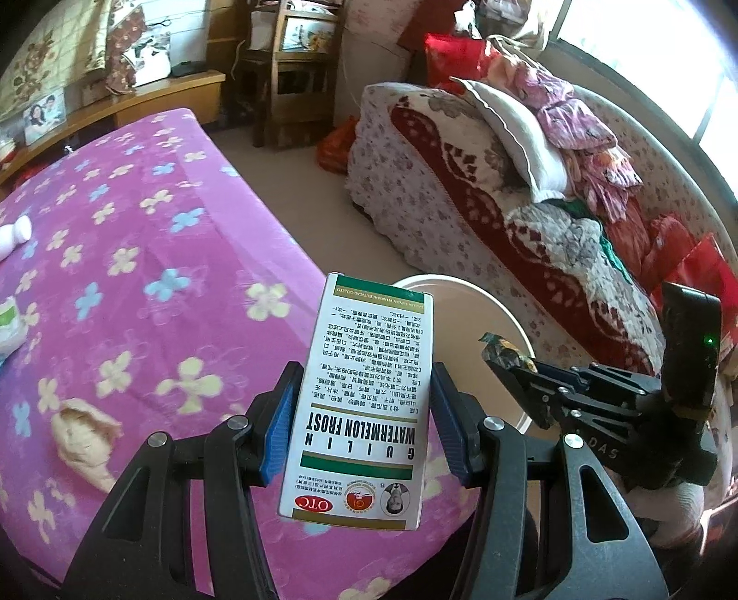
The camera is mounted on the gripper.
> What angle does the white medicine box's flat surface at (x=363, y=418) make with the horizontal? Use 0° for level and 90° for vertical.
5°
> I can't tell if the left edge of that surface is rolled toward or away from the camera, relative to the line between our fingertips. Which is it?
Toward
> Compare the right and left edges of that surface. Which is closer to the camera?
Left
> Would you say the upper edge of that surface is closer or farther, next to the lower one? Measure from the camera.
Farther
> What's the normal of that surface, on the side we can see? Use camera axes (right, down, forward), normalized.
[0.19, -0.54, -0.82]
